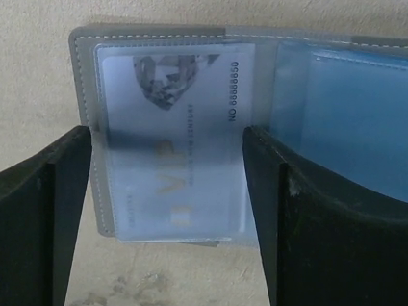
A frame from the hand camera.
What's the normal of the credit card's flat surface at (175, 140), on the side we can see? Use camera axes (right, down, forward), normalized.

(-0.01, 0.53, -0.85)

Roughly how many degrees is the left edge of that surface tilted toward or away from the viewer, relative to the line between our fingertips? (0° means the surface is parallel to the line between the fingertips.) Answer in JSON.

{"direction": "away", "degrees": 5}

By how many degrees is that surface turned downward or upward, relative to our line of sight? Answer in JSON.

{"direction": "down", "degrees": 30}

